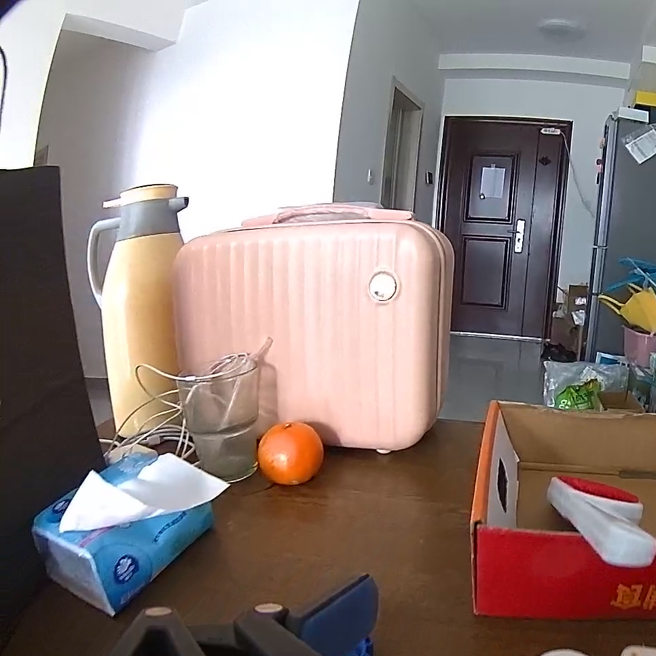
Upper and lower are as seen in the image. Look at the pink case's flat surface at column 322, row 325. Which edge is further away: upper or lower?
Lower.

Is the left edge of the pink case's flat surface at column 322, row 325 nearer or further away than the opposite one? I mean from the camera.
Further away.

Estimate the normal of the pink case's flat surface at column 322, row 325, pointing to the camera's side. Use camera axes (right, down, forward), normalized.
x=-0.36, y=0.19, z=-0.91

